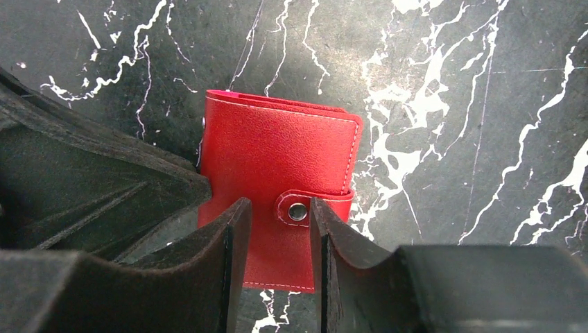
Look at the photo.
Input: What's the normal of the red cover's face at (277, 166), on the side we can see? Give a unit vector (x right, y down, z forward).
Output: [0.05, 0.29, -0.96]
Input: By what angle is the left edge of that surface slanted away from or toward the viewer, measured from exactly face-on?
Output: 0°
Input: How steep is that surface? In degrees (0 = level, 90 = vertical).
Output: 3°
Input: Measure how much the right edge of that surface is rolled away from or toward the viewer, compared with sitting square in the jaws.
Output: 2° away
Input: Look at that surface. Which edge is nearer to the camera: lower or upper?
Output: upper
